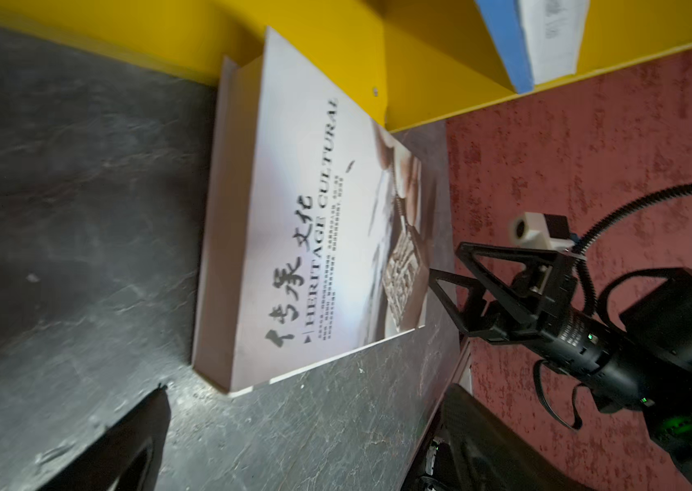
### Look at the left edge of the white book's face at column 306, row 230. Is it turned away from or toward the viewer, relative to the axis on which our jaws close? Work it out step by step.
Normal (right, down, forward): [0.82, 0.05, -0.57]
Line between the fingertips: [0.99, 0.00, 0.14]
Result: toward

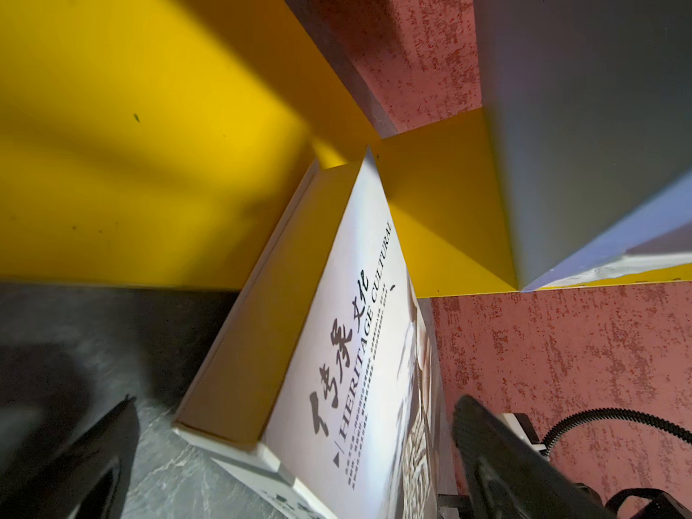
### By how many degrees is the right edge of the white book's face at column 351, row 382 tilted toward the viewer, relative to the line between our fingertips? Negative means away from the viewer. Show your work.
Normal (right, down, forward): [0.91, -0.06, -0.40]
Line between the fingertips: [0.99, -0.01, 0.15]
Result: -57

